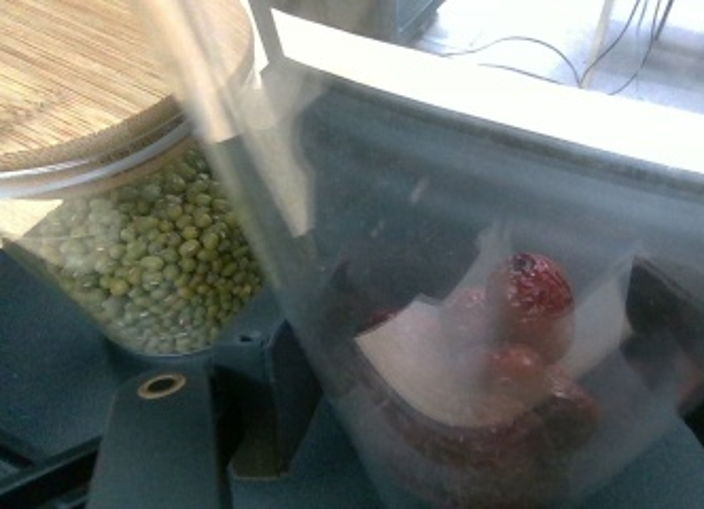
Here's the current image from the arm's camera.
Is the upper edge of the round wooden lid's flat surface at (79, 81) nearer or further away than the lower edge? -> Further away.
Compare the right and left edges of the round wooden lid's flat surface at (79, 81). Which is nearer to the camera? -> Right.
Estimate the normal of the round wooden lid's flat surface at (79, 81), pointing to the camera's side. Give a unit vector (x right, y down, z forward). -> (-0.12, -0.58, -0.80)
